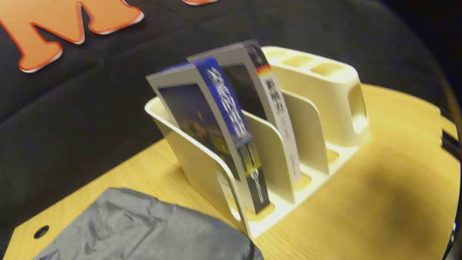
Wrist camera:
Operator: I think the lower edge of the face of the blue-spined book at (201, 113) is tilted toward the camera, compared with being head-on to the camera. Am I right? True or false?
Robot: False
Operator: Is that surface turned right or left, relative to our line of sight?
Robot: Left
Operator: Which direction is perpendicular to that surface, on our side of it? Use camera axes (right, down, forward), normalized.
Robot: x=-0.73, y=0.45, z=-0.52
